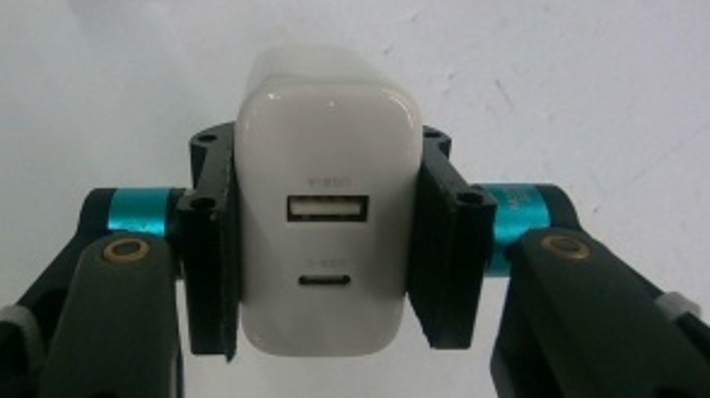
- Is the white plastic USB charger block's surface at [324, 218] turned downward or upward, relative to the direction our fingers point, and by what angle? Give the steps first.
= Normal (right, down, forward): (0.15, 0.34, -0.93)
Fingers: (-0.15, -0.32, 0.94)
Result: Downward by 2 degrees
